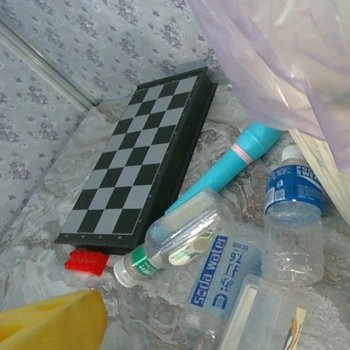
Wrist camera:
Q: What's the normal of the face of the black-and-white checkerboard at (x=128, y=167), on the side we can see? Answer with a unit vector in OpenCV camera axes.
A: (-0.58, -0.54, -0.61)
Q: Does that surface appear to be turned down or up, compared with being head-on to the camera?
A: Up
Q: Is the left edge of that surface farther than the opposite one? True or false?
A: True
